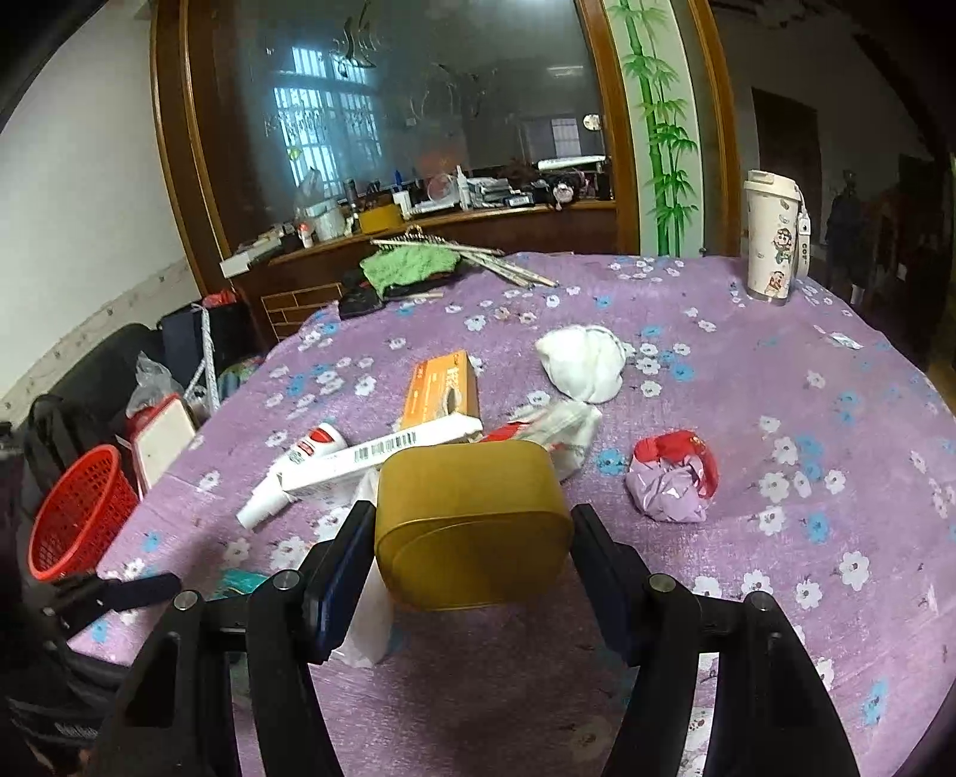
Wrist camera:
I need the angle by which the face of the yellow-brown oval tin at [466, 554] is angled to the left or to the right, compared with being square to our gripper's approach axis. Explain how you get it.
Normal (right, down, forward): (0.15, 0.41, -0.90)
Fingers: (-0.02, -0.19, 0.98)
Result: 8° to the right.
